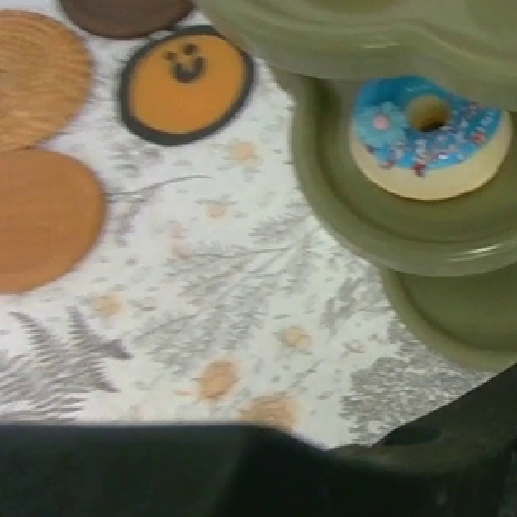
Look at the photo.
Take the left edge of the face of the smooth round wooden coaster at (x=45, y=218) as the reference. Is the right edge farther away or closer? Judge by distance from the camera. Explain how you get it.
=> Normal (right, down, forward): (-0.37, -0.28, -0.89)
Result: closer
